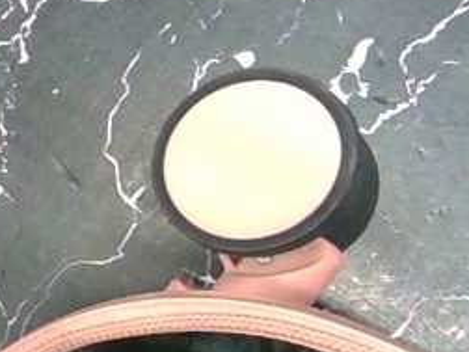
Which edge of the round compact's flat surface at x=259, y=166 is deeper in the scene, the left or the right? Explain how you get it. Normal (right, down, forward): [-0.23, -0.19, -0.96]
Result: the left edge
